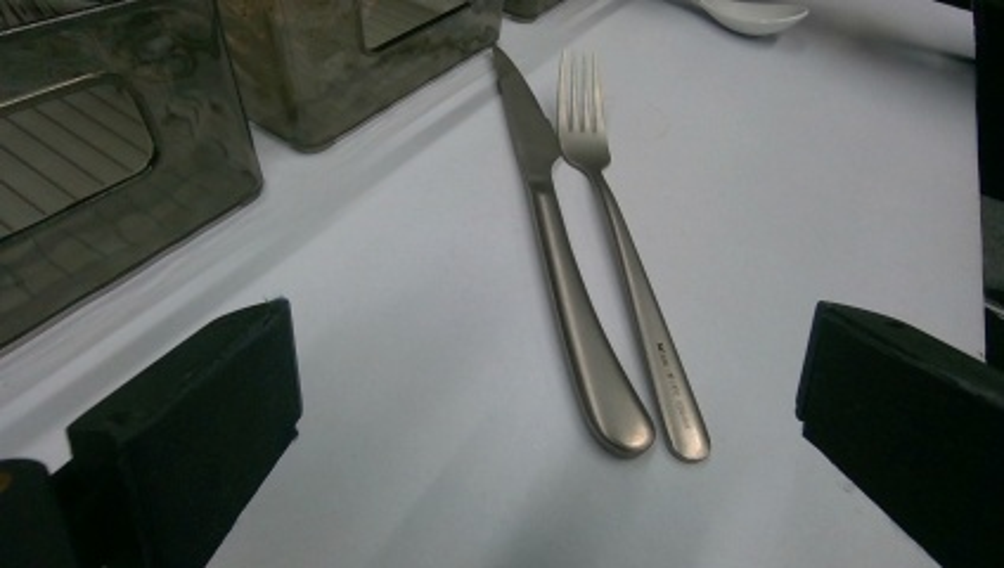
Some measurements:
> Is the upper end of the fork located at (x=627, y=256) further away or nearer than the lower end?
Further away
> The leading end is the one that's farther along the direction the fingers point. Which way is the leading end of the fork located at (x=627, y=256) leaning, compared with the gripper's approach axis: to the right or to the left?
Left
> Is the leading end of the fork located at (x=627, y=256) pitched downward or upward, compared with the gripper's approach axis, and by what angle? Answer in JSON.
{"direction": "up", "degrees": 35}
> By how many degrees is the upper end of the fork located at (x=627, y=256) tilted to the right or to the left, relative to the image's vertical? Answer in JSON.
{"direction": "left", "degrees": 19}
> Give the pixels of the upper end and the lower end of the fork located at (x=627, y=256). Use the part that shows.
(x=556, y=56) and (x=698, y=460)
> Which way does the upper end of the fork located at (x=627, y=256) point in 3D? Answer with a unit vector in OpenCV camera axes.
[-0.12, -0.79, 0.61]
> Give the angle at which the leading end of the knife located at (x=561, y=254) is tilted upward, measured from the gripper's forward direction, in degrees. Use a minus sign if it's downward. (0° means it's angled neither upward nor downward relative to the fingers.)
33
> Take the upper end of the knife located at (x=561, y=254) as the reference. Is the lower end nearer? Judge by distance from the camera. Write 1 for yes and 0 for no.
1
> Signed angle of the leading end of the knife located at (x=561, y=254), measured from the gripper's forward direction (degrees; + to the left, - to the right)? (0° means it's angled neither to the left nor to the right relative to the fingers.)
9
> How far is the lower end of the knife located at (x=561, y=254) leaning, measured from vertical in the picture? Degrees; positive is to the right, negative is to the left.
15
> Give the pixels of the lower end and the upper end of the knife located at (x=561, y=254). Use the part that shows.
(x=617, y=460) and (x=503, y=44)
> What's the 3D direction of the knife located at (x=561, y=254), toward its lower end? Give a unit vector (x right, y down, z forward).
[0.13, 0.77, -0.62]
